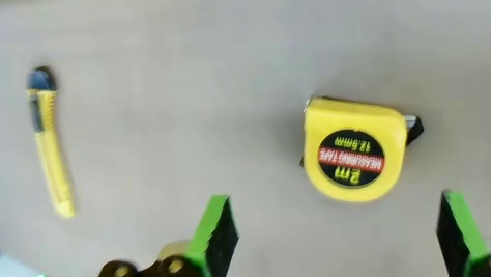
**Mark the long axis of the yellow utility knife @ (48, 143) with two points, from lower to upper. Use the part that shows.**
(68, 217) and (36, 67)

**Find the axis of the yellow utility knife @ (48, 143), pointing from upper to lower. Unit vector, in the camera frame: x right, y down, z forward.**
x=0.02, y=0.91, z=0.41

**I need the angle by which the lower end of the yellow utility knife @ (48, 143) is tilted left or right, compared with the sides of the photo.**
12 degrees right

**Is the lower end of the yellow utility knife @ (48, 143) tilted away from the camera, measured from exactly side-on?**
yes

